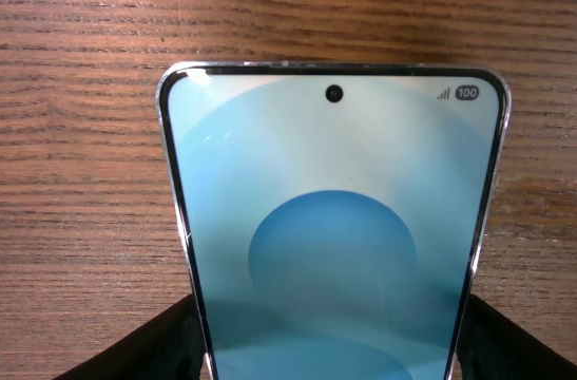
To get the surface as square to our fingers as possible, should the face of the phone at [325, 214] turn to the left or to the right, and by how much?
turn it 2 deg to the left
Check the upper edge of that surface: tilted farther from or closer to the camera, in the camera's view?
closer to the camera
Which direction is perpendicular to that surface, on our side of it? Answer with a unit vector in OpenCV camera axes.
x=-0.10, y=0.38, z=-0.92
